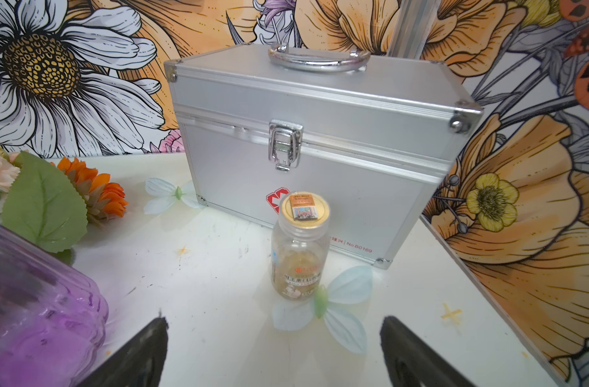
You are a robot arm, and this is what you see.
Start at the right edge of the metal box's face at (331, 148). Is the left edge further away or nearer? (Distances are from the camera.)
further away
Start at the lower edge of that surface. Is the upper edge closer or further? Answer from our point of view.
closer
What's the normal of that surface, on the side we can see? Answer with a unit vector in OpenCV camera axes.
x=-0.32, y=0.56, z=-0.77
